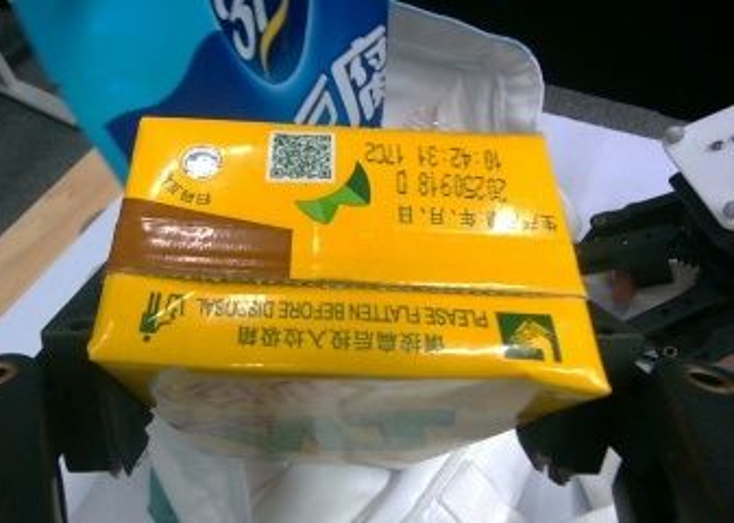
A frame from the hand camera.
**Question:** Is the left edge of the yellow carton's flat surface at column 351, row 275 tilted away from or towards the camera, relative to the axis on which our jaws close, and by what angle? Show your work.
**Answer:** Normal (right, down, forward): (0.16, -0.41, -0.90)
Line between the fingertips: (0.98, 0.01, 0.20)
Result: away from the camera by 1°

